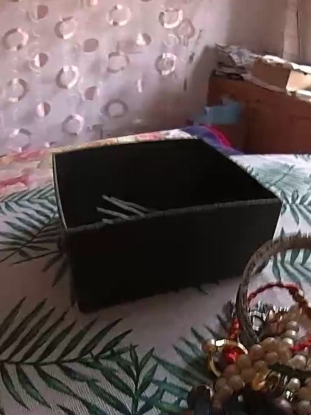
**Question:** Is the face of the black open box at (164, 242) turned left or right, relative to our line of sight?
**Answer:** Right.

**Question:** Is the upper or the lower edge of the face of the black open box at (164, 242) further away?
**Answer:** Lower.

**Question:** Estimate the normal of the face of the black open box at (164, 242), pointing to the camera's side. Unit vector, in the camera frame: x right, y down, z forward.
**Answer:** [0.32, 0.45, -0.83]

